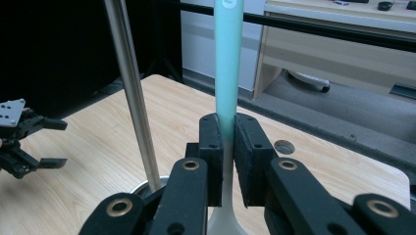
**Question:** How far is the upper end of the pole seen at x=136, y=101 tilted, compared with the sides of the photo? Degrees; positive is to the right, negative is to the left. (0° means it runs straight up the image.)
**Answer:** -13

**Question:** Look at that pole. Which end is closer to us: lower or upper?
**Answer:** upper

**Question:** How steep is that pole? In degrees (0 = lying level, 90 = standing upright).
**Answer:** 90°

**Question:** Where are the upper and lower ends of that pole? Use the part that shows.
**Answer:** x=113, y=0 and x=156, y=191

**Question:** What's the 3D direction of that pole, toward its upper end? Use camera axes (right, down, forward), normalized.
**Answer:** [0.01, -0.79, -0.61]

